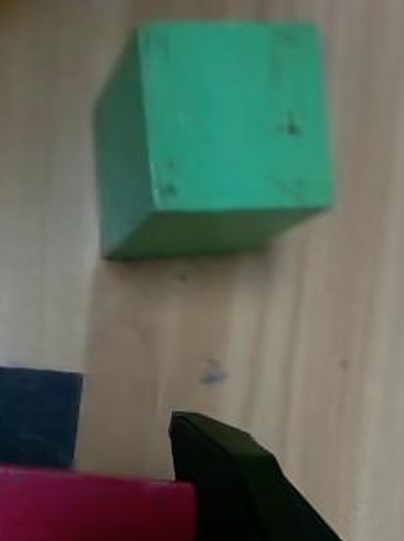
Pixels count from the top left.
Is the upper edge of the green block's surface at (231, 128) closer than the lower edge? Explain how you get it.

Normal (right, down, forward): [0.38, -0.19, -0.91]
Result: No.

